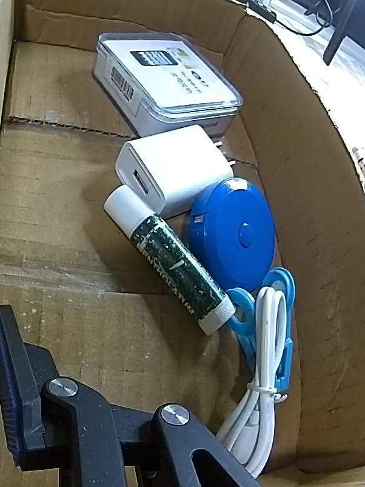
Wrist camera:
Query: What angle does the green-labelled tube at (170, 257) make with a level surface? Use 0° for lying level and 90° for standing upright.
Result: 3°
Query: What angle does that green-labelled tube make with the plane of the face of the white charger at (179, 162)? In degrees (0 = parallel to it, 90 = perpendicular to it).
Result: 3°
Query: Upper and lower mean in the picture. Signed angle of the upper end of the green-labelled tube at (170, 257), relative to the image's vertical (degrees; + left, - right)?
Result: 39
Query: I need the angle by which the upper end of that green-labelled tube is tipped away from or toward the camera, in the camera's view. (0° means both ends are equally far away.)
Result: away by 6°
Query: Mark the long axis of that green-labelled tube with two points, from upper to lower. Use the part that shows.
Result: (113, 191) and (222, 325)
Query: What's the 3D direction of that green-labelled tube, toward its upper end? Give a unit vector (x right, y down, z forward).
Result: [-0.67, -0.74, 0.10]
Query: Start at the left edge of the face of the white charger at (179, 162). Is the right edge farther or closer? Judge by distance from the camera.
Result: farther
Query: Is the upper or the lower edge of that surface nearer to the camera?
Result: lower
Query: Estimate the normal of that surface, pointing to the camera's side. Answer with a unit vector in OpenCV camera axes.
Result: [0.45, -0.44, -0.78]
